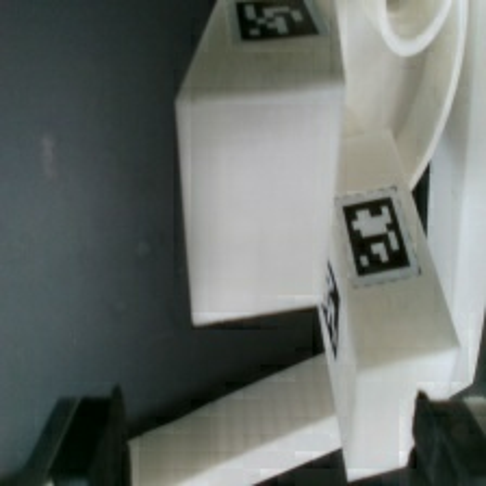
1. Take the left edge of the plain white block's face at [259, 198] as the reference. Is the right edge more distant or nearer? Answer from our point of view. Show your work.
Normal (right, down, forward): (0.10, 0.58, -0.81)
Result: More distant.
